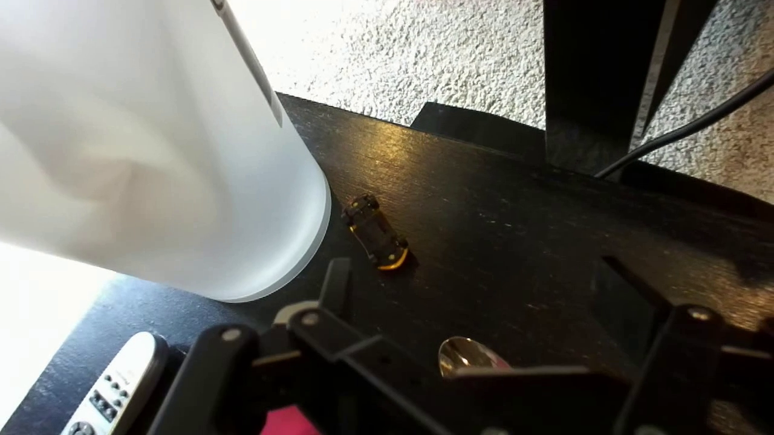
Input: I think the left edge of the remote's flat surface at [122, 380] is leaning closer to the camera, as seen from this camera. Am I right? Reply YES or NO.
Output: NO
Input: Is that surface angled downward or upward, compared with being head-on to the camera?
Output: up
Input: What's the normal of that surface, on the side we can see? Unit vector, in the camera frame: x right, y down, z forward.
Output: (-0.30, -0.43, -0.85)
